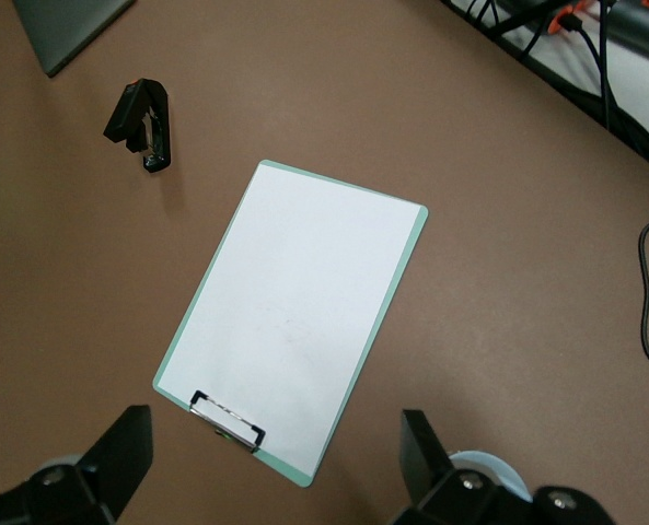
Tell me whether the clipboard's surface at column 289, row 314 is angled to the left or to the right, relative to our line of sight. Left.
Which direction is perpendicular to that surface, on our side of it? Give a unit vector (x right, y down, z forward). [-0.31, -0.28, -0.91]
